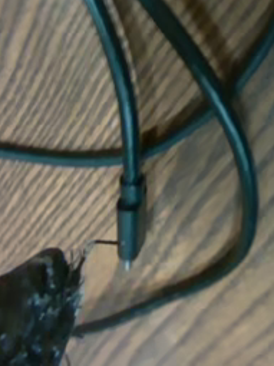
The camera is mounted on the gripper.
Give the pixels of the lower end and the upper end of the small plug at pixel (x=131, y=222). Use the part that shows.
(x=127, y=270) and (x=134, y=176)

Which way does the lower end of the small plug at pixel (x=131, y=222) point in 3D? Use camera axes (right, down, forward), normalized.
[-0.05, 0.79, 0.61]

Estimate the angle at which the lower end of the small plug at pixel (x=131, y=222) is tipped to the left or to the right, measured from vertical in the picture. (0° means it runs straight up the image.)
4 deg to the left.

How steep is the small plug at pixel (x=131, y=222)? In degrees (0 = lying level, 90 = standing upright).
4 deg.

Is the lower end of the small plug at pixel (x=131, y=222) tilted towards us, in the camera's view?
No.

